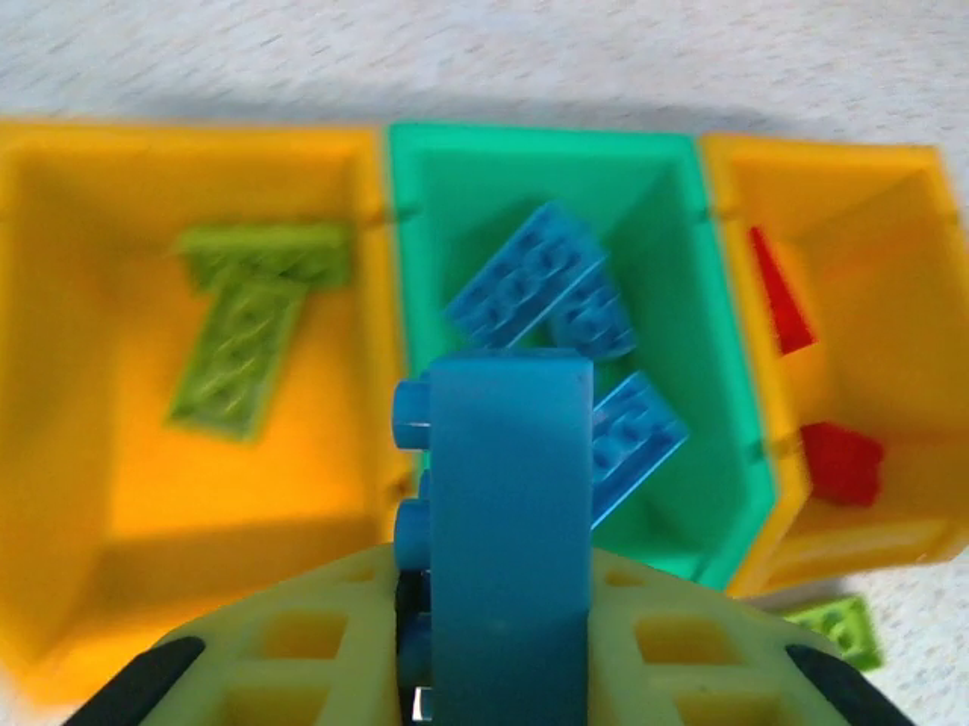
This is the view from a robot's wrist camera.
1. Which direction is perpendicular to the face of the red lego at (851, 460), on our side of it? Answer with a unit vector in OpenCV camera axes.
[0.11, -0.25, -0.96]
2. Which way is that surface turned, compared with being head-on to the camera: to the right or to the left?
right
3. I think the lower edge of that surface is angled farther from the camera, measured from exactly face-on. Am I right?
nope
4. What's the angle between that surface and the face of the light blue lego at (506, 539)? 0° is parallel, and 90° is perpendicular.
22 deg
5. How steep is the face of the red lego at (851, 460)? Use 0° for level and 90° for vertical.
6 deg
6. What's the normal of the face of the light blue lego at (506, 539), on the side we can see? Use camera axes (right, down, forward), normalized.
[-0.05, 0.09, -0.99]
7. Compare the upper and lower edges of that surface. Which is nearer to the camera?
the upper edge
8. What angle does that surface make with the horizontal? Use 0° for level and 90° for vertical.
24 deg
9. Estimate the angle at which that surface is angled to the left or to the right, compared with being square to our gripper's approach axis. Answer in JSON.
{"direction": "left", "degrees": 2}
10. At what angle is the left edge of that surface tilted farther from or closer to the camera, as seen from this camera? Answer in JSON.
{"direction": "farther", "degrees": 1}
